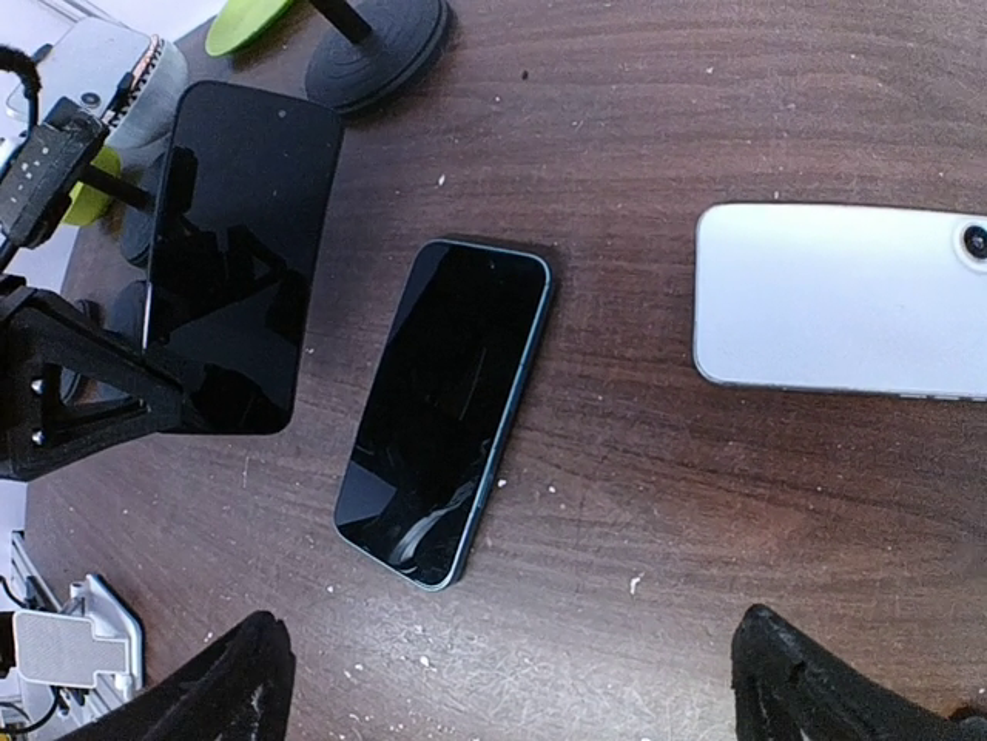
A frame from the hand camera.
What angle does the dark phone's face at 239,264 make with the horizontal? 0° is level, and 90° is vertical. 67 degrees
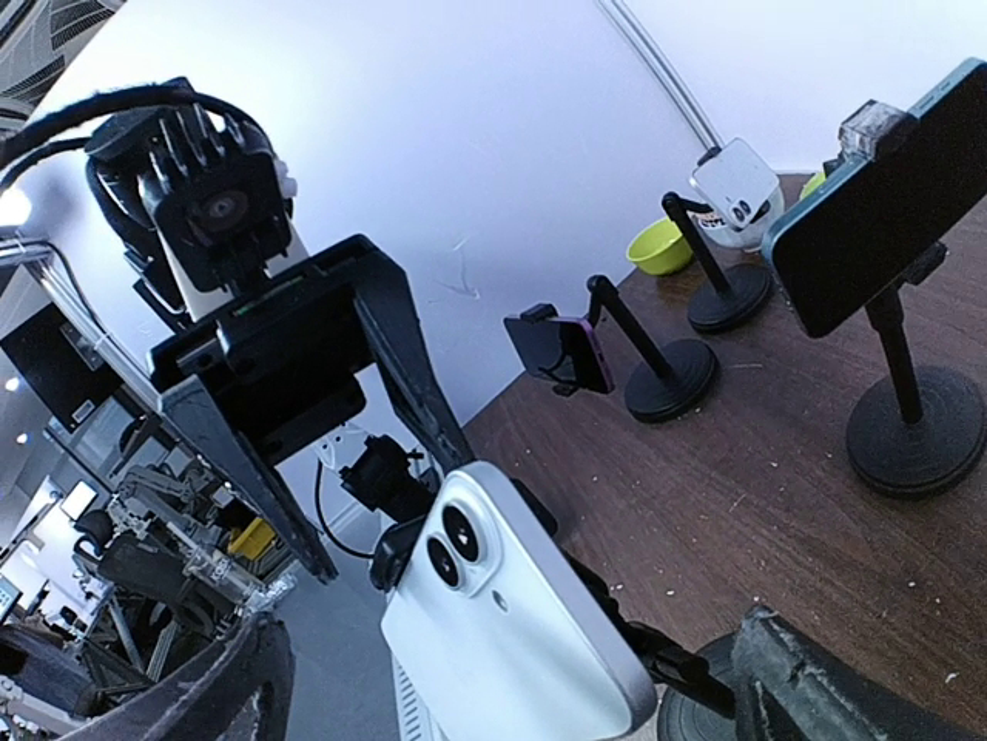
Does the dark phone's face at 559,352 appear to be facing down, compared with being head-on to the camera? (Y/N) Y
